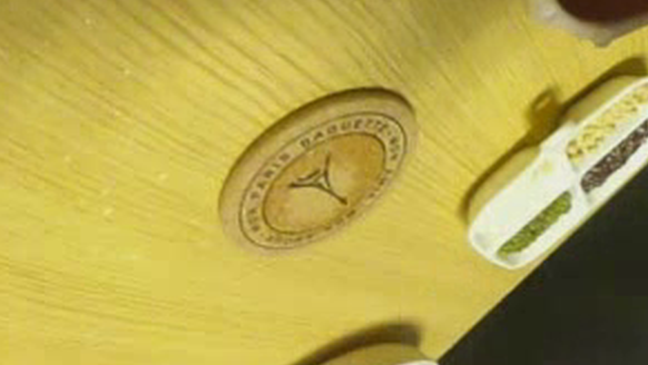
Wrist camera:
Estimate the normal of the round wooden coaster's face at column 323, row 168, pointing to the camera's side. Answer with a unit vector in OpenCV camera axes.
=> [0.59, 0.59, -0.55]
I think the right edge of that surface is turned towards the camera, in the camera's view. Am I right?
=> no
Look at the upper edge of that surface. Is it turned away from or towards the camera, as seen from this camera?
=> towards
